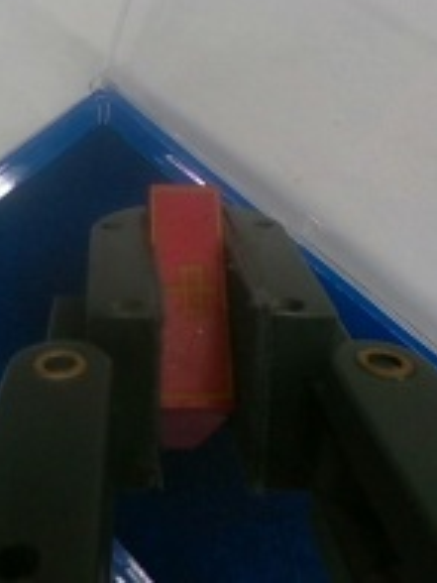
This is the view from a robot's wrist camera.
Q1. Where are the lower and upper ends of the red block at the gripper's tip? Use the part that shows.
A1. (198, 447) and (187, 185)

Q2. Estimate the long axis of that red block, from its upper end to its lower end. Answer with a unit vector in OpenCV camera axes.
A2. [0.05, 0.91, -0.42]

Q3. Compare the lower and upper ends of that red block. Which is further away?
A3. Upper

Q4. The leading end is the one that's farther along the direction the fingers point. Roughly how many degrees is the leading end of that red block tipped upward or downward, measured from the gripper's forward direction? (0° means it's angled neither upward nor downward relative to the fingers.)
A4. 41° up

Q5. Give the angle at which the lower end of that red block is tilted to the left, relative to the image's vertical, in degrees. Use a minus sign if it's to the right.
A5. -2

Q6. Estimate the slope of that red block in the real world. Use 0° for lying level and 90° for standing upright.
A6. 1°

